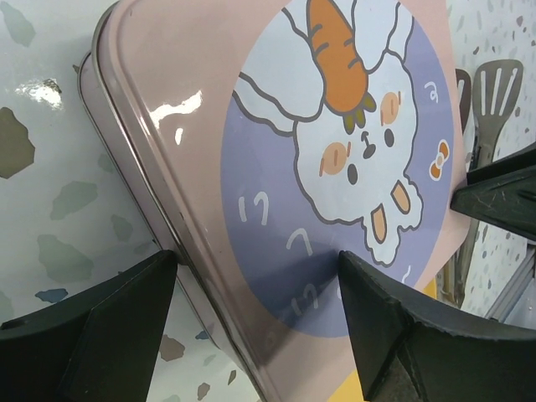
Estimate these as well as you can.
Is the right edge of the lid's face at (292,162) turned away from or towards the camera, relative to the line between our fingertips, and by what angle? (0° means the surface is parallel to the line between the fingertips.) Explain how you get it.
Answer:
Normal (right, down, forward): [0.59, 0.11, -0.80]
Line between the fingertips: [1.00, 0.00, 0.00]
Result: Away from the camera by 36 degrees.
